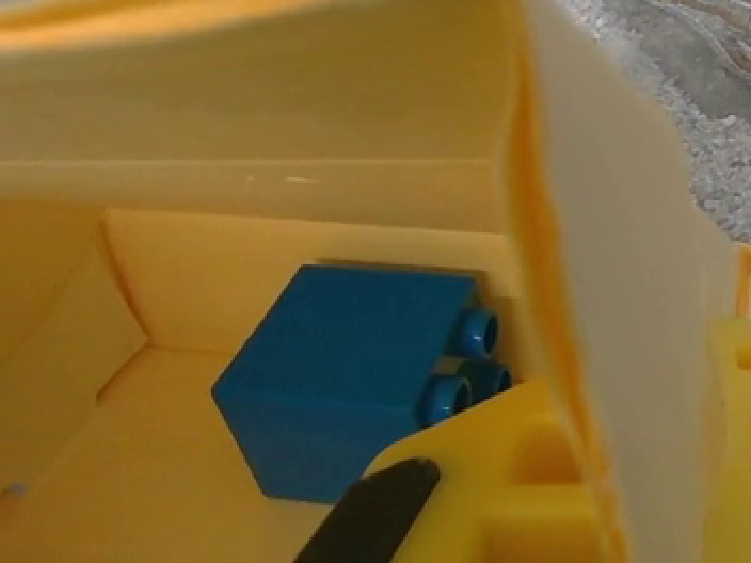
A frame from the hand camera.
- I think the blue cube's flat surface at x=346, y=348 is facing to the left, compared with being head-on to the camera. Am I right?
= Yes.
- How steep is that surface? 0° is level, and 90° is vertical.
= 10°.
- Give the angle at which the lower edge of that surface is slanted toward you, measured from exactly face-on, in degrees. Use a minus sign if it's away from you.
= 30
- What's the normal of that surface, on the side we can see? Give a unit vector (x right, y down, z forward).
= (-0.32, -0.53, -0.78)
